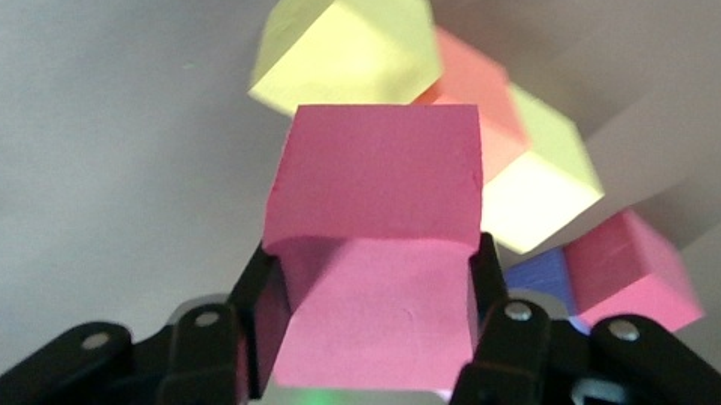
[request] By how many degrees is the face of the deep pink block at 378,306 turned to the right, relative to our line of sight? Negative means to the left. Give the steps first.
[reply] Normal (right, down, forward): (-0.10, 0.65, -0.75)
Result: -7
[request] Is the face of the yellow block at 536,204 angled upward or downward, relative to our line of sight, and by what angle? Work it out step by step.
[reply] Normal (right, down, forward): (0.01, 0.78, -0.63)
Result: down by 53 deg
